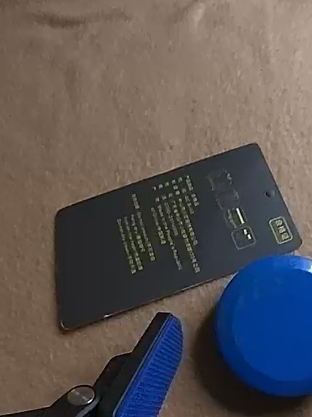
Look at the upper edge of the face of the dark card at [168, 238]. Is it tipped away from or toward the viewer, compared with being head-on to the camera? Away from the viewer.
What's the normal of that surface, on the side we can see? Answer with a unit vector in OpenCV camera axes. x=-0.15, y=-0.41, z=-0.90
